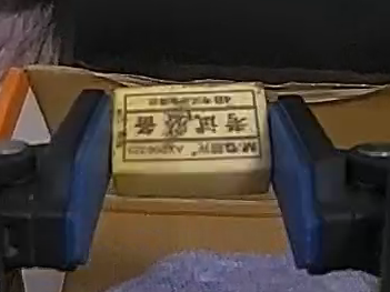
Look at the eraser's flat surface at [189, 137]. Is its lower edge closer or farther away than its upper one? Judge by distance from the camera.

Closer.

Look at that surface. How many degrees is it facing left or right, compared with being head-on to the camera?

Left by 4 deg.

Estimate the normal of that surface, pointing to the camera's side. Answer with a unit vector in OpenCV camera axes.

x=-0.05, y=-0.67, z=-0.74

